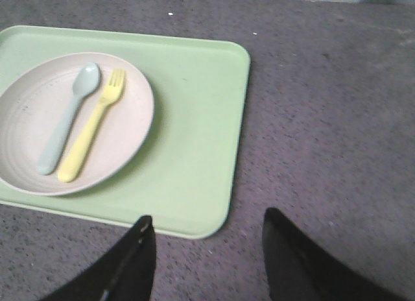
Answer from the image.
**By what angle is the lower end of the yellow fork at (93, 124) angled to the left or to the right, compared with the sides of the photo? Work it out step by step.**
Ends: lower (61, 181); upper (123, 70)
Result: Left by 29 degrees

